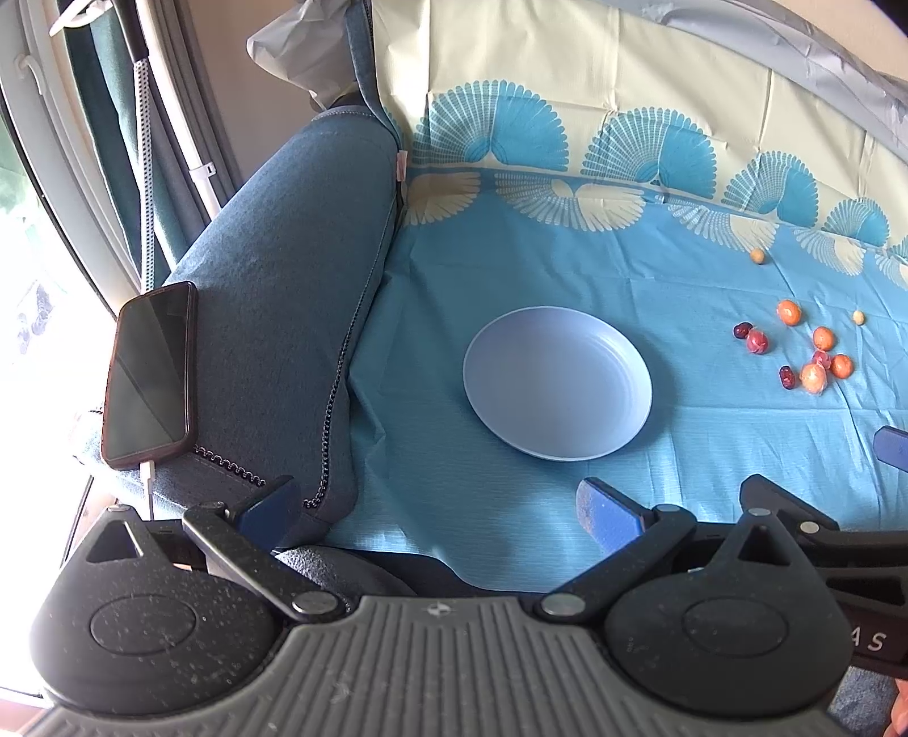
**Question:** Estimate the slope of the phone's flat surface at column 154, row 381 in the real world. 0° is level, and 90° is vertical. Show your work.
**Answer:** Normal (right, down, forward): x=0.13, y=-0.60, z=-0.79
Up: x=-0.04, y=-0.63, z=-0.78
Result: 10 degrees.

